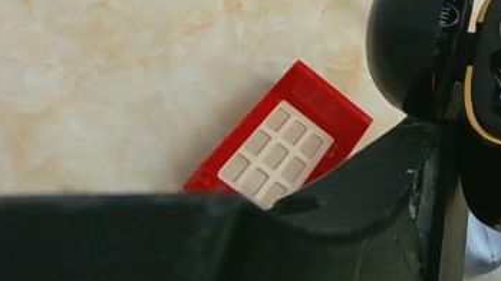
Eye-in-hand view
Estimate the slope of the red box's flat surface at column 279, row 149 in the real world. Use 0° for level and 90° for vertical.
1 deg.
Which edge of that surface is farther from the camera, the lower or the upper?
The upper edge.
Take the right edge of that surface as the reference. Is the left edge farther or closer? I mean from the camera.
Closer.
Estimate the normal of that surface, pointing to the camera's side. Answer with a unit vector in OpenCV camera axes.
x=0.32, y=-0.40, z=-0.86
